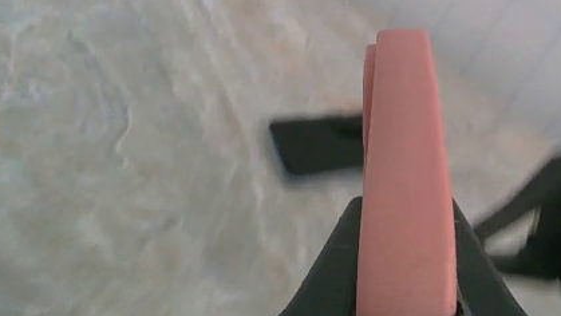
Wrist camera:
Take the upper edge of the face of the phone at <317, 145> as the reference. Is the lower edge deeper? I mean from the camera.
no
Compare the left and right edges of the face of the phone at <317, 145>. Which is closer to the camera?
left
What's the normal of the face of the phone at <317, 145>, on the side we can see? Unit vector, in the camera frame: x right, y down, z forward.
(0.26, -0.59, -0.76)
